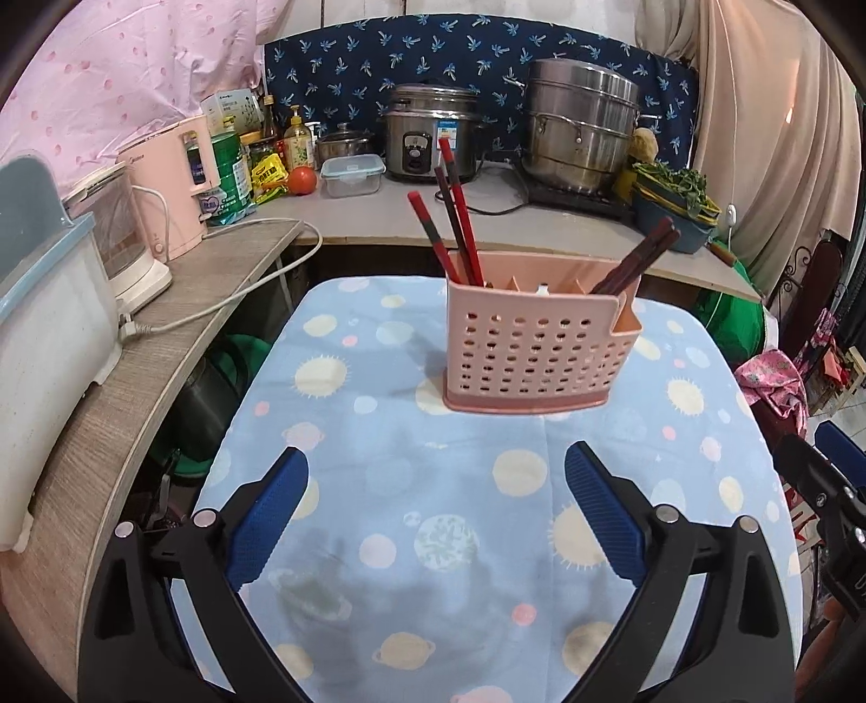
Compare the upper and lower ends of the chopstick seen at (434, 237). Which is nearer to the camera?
The upper end.
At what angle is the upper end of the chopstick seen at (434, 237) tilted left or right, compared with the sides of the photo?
25 degrees left.
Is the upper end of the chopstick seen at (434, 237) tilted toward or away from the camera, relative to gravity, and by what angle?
15 degrees toward the camera.
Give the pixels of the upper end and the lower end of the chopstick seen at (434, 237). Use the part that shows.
(412, 191) and (456, 284)
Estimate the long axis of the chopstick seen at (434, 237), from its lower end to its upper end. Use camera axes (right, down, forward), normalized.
(-0.34, -0.48, -0.81)
